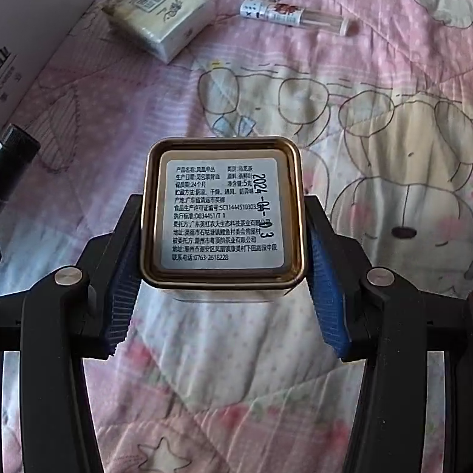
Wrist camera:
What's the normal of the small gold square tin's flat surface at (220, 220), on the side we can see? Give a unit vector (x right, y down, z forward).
(-0.02, -0.23, -0.97)
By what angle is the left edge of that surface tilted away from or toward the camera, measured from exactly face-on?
Away by 3 degrees
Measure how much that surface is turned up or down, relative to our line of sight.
Up by 16 degrees
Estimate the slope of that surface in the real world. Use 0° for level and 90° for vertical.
7 degrees
